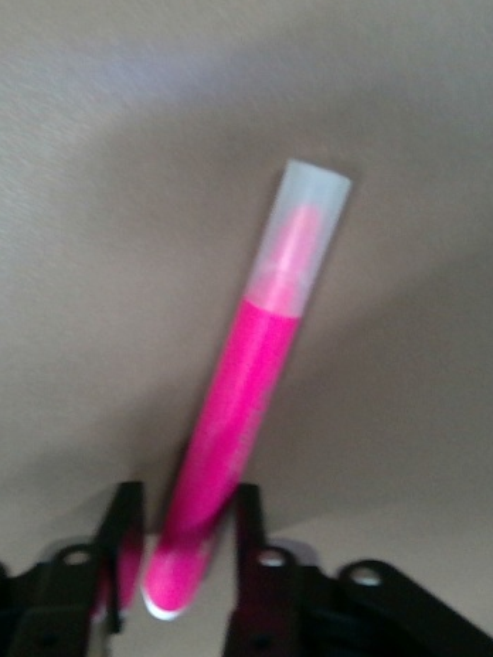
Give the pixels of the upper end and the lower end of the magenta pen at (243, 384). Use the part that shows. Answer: (322, 169) and (158, 617)
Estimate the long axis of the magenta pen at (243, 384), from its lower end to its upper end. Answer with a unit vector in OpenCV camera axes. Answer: (0.33, -0.92, -0.20)
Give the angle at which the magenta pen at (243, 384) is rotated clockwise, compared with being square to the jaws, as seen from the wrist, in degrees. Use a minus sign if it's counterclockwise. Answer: 20
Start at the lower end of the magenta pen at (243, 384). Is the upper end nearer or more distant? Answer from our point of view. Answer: nearer
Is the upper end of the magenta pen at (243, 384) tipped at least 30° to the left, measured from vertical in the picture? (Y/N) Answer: N
